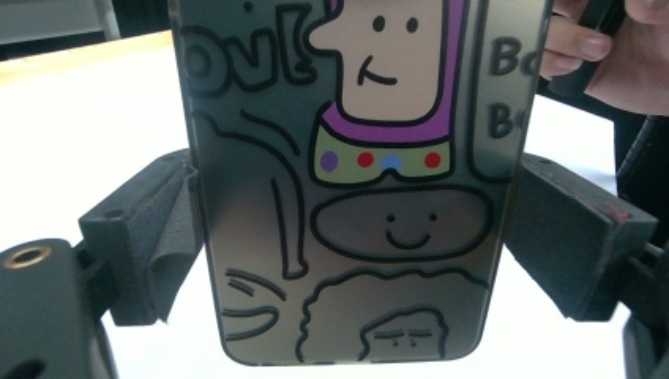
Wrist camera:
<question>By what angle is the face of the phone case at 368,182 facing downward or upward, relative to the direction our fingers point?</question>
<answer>down by 5°</answer>
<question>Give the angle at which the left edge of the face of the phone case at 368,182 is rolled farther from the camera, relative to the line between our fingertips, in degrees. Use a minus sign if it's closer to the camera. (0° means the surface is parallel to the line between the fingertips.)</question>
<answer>-4</answer>
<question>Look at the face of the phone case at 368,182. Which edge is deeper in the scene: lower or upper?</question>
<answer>lower</answer>
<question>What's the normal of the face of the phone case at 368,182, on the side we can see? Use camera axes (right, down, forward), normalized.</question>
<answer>[0.07, 0.39, -0.92]</answer>
